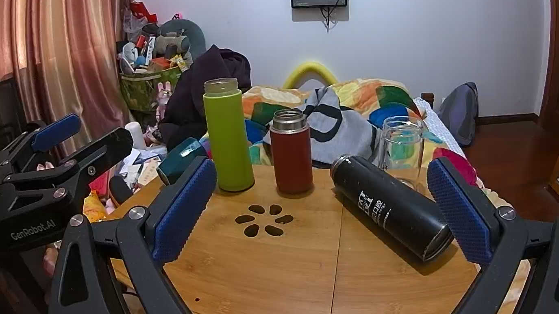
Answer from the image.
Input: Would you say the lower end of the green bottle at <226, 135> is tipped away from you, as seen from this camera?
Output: yep
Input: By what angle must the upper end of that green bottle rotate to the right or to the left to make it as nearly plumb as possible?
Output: turn it to the right by 1 degree
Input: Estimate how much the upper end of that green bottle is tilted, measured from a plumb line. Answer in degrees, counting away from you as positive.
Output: 3
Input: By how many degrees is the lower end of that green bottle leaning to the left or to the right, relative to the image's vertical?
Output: to the right by 11 degrees
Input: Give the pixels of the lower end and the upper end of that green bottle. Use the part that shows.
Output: <239, 191> and <218, 78>
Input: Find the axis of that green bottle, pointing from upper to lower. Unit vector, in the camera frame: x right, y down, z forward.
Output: x=0.11, y=0.89, z=0.44
